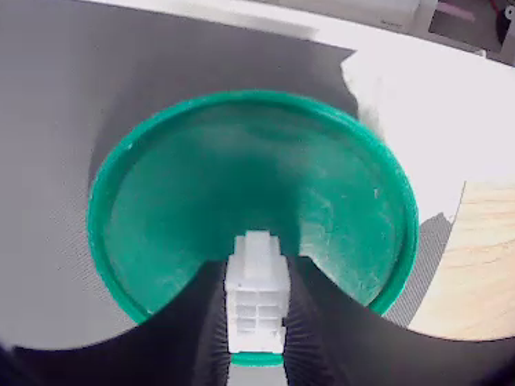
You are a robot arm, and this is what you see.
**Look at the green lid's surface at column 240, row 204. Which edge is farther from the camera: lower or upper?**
lower

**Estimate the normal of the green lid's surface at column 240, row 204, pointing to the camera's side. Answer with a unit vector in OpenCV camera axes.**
[0.02, 0.24, -0.97]

